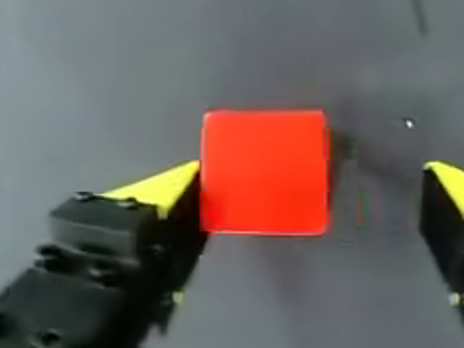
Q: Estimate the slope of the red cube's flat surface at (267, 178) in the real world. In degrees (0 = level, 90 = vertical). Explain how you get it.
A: Normal (right, down, forward): x=-0.26, y=-0.04, z=-0.97
Up: x=-0.27, y=-0.01, z=-0.96
Result: 1 degree
